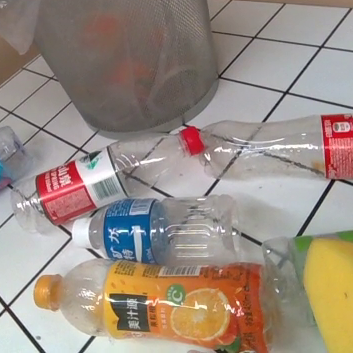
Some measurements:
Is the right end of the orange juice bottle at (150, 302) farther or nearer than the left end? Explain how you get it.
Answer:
Ends: right (273, 310); left (34, 293)
Axis, left to right (right, down, forward): [0.95, -0.08, -0.30]
Result: Nearer
